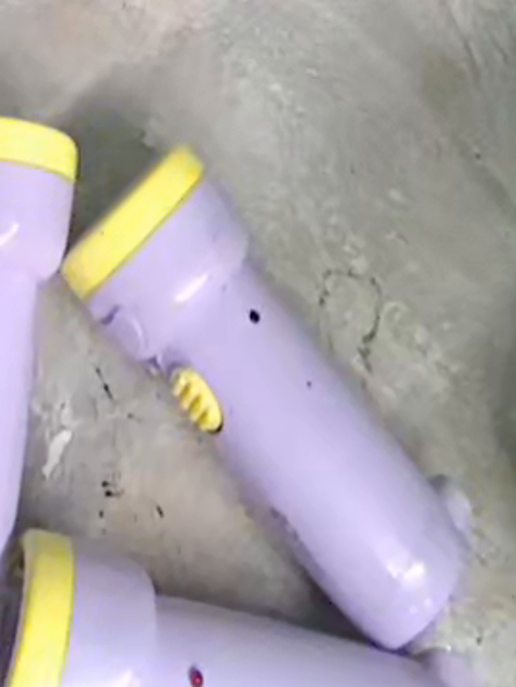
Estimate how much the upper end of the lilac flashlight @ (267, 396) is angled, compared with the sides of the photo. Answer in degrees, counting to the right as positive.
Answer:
-36
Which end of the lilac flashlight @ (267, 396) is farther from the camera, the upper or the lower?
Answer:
lower
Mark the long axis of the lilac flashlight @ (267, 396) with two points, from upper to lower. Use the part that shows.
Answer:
(120, 197) and (435, 623)
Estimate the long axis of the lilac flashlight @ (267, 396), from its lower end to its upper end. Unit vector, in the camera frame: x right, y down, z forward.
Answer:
[-0.65, -0.72, -0.24]
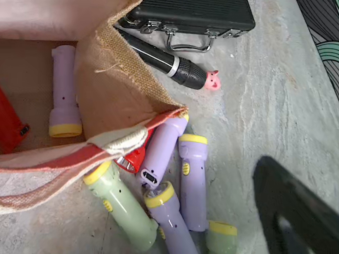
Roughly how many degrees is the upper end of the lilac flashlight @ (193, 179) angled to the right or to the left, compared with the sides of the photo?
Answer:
0°
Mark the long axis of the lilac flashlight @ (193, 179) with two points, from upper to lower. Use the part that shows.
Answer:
(193, 134) and (194, 231)
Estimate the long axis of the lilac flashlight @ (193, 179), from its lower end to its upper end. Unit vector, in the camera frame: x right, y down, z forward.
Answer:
[0.06, -1.00, -0.04]
